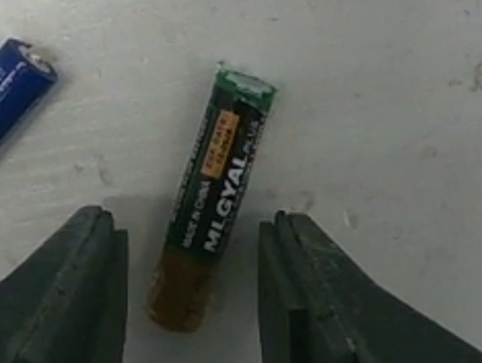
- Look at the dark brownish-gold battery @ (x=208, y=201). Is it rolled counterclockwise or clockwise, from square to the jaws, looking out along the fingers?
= clockwise
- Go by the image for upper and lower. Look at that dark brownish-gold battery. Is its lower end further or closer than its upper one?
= further
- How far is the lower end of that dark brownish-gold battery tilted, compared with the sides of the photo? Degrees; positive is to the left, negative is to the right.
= 17
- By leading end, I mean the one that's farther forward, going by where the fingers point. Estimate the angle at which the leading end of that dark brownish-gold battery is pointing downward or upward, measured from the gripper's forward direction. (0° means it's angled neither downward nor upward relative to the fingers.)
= 55 degrees upward
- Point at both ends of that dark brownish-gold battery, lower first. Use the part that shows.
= (x=169, y=330) and (x=247, y=74)
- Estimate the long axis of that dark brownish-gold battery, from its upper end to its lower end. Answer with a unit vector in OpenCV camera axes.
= x=-0.28, y=0.91, z=0.30
